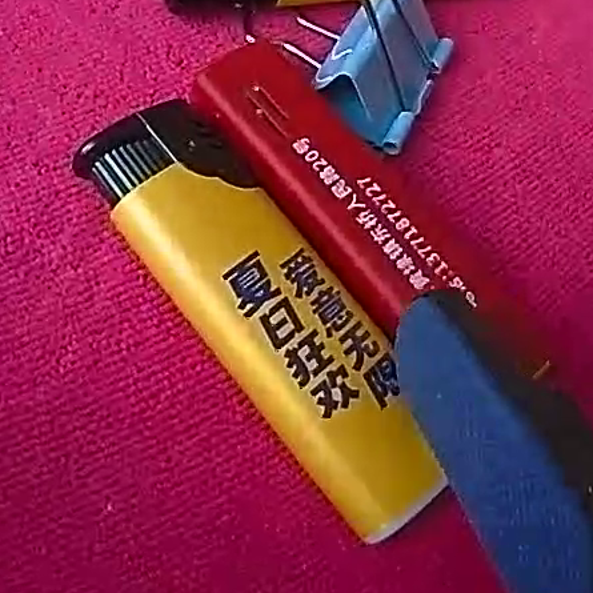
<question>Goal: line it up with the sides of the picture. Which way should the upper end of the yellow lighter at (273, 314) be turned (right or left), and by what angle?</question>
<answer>Turn it right by 36 degrees</answer>
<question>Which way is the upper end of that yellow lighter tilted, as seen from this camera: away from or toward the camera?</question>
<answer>Away from the camera</answer>
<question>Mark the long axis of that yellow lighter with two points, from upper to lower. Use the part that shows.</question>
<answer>(126, 112) and (418, 515)</answer>
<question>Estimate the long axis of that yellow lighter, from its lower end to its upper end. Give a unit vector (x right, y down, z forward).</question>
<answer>x=-0.59, y=-0.79, z=0.16</answer>
